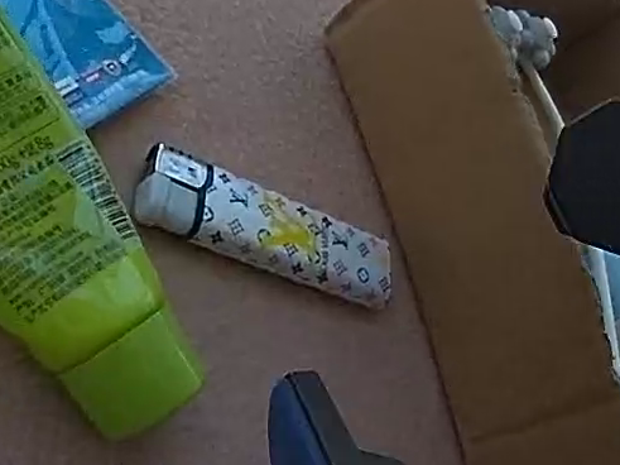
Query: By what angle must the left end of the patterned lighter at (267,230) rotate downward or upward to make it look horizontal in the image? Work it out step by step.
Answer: Ends: left (139,176); right (394,284)
Result: turn it 23 degrees downward
